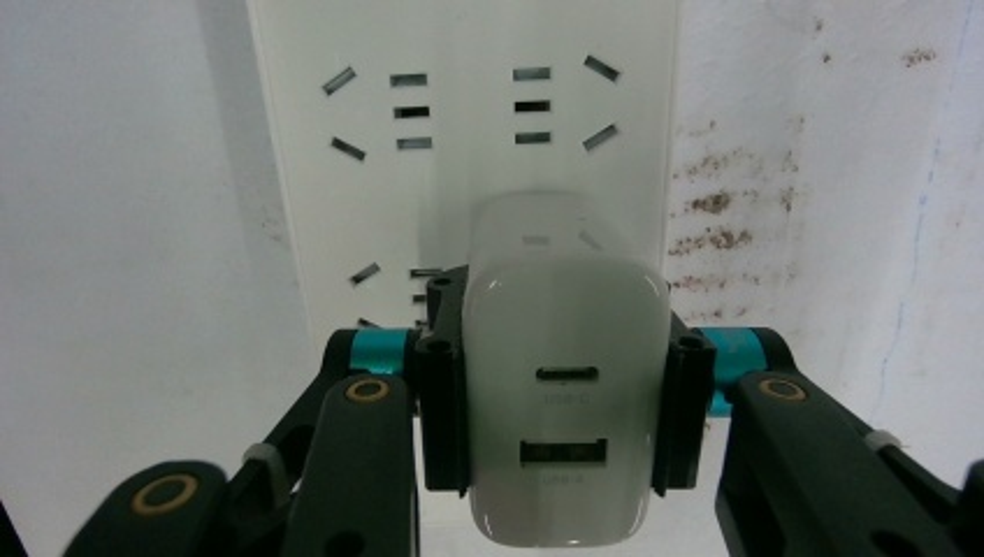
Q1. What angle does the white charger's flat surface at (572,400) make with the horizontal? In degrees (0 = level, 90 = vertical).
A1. 1°

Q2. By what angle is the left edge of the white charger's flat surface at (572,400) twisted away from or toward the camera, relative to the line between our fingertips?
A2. 1° away

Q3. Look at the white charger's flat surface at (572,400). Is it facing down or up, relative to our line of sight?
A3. Down

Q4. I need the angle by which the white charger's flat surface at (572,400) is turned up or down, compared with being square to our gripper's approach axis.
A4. 1° down

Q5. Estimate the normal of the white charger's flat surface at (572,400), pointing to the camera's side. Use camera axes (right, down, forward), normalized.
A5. [-0.01, 0.32, -0.95]

